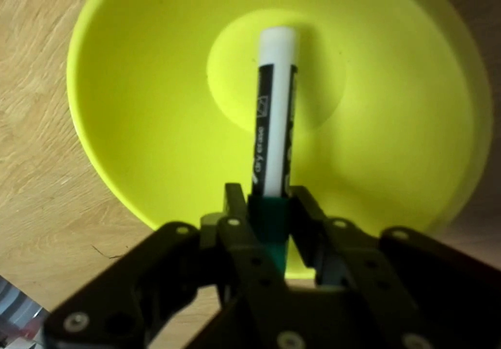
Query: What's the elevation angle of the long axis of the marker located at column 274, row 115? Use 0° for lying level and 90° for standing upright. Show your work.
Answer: Ends: lower column 269, row 197; upper column 279, row 27
Axis, upper to lower (right, down, forward): x=-0.05, y=1.00, z=0.04
Up: x=-0.27, y=0.62, z=-0.74
Result: 37 degrees.
